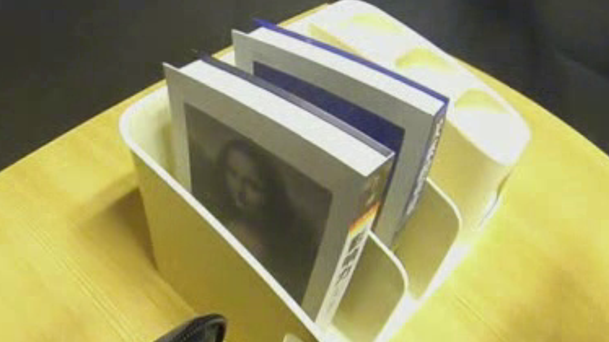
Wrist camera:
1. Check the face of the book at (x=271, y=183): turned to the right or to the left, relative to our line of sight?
To the left
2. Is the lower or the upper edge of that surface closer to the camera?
The upper edge
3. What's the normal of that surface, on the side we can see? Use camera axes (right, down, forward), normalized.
x=-0.66, y=0.41, z=-0.63
